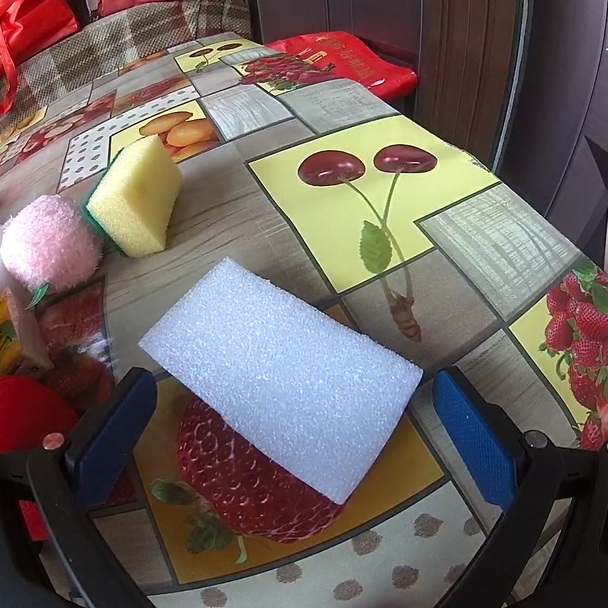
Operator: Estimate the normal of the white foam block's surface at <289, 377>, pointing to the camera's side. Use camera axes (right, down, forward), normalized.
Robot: (-0.07, -0.48, -0.87)
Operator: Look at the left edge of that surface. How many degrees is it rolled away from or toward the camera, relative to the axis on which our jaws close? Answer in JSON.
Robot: {"direction": "away", "degrees": 6}
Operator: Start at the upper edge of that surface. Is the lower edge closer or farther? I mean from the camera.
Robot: closer
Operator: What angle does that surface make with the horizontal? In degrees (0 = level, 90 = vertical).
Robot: 3 degrees
